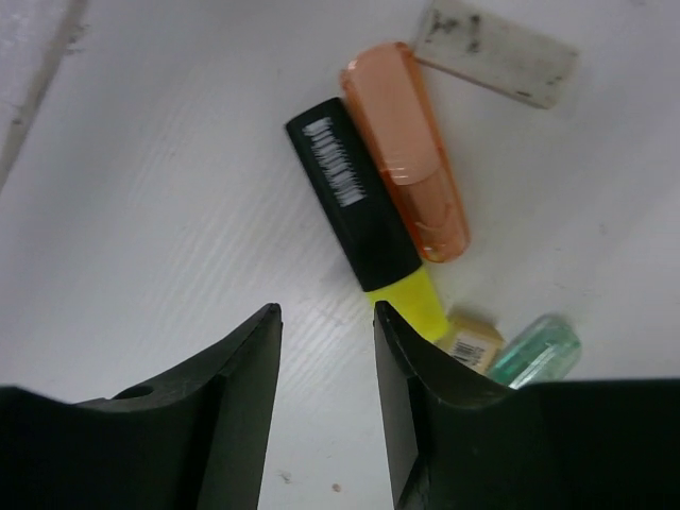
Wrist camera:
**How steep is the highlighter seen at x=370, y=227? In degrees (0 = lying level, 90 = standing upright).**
1°

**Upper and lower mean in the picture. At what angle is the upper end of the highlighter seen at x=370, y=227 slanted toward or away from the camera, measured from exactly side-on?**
15° toward

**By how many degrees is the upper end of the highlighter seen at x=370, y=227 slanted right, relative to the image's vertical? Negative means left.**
-29

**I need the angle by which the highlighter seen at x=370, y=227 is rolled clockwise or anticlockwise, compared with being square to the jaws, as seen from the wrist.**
33° anticlockwise

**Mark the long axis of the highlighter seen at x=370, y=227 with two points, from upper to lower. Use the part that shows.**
x=306, y=111 and x=432, y=342

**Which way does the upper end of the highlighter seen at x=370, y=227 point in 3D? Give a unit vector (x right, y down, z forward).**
[-0.49, -0.84, -0.25]

